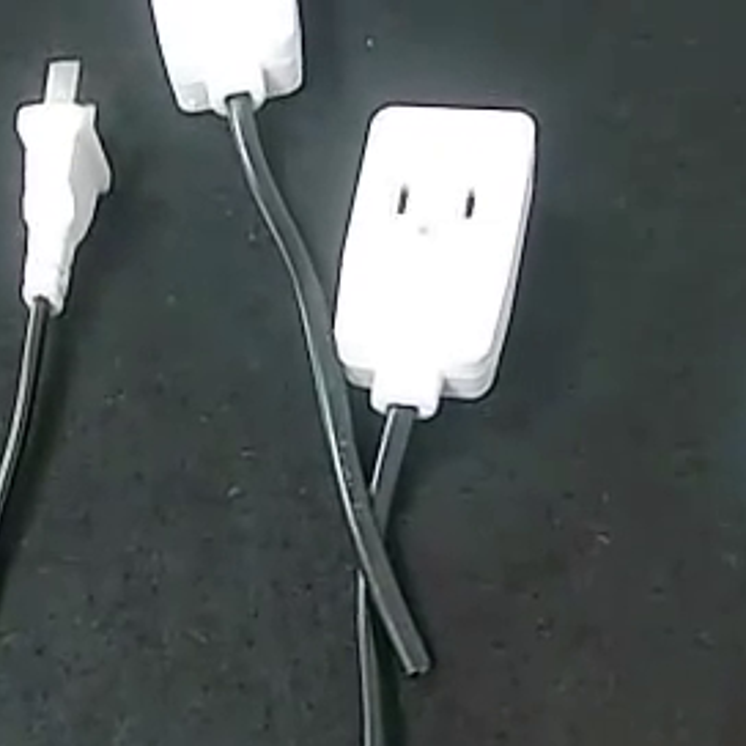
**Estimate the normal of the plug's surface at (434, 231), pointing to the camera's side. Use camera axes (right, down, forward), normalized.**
(-0.13, -0.36, -0.92)

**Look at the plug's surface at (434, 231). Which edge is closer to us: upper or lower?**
Lower

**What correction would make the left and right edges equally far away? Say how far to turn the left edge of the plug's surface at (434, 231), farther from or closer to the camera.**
Turn it 6 deg closer to the camera

